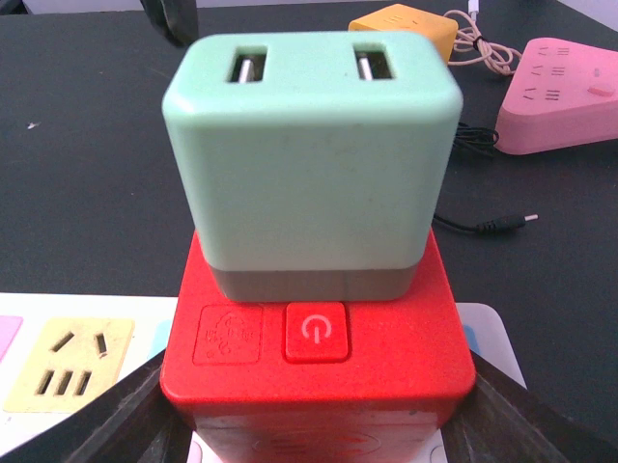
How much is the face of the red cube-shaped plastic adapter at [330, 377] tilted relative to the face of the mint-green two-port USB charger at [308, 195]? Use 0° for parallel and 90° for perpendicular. 88°
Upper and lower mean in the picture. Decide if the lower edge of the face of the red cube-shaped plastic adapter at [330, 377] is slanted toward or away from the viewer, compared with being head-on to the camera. toward the viewer
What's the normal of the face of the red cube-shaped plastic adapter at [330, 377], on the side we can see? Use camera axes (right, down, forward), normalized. [-0.01, -0.67, -0.74]
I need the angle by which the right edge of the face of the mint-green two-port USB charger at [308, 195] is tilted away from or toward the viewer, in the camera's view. away from the viewer by 1°
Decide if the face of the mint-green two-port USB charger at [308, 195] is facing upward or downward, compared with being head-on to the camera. downward
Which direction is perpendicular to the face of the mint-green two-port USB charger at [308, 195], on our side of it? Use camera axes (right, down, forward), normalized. [0.02, 0.71, -0.70]
